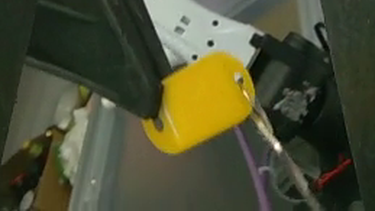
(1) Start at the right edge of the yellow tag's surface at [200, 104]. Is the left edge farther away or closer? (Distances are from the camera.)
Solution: farther away
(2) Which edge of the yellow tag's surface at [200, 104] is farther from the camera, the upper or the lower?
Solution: the lower edge
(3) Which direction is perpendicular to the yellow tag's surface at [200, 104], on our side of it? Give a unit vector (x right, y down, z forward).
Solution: [-0.58, 0.29, -0.76]
